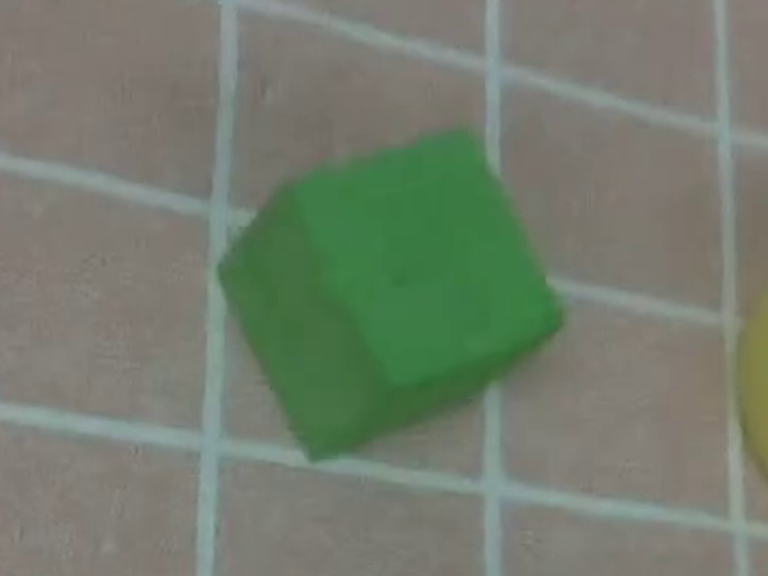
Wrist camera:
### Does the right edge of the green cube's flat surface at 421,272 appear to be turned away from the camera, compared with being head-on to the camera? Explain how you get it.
Normal (right, down, forward): (0.39, -0.40, -0.83)
Result: Yep

